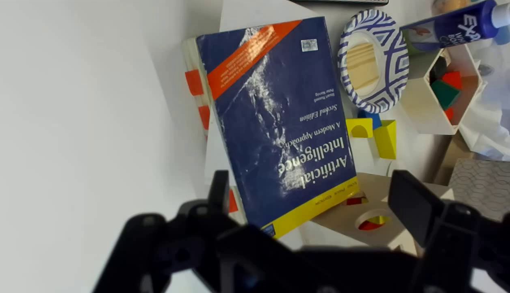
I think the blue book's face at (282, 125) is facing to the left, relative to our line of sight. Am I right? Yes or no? No.
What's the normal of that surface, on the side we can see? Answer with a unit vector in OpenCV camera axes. (0.51, 0.07, -0.86)
